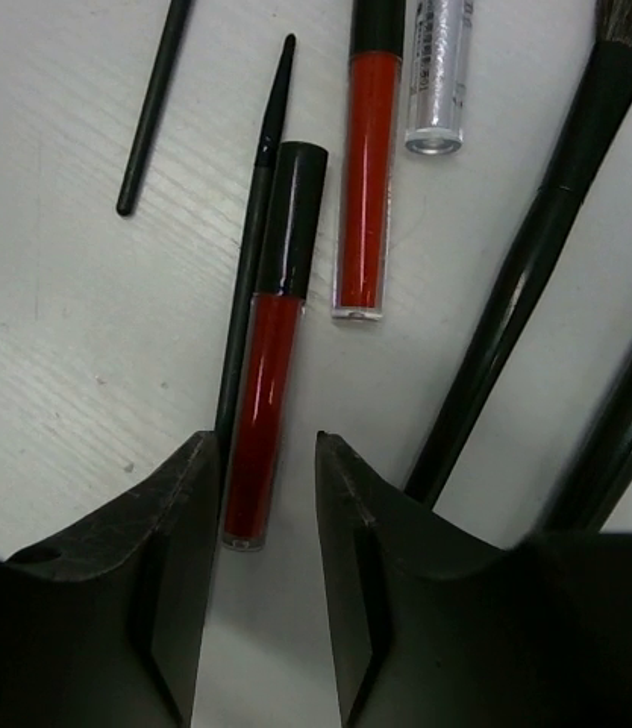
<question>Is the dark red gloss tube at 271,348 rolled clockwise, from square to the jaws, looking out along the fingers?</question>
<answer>Yes.</answer>
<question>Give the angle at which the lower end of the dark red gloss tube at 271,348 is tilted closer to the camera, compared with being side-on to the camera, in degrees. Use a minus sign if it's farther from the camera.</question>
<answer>-3</answer>
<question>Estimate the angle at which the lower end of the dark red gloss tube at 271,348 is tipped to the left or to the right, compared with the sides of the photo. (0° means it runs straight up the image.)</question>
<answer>9° left.</answer>
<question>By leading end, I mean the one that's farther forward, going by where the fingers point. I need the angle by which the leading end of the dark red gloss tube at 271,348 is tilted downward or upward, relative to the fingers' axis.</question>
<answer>45° up.</answer>
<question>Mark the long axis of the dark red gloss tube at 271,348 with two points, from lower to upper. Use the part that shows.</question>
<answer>239,550 and 303,143</answer>
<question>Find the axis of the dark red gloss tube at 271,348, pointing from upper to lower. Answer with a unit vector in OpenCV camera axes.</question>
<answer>[-0.16, 0.99, 0.06]</answer>
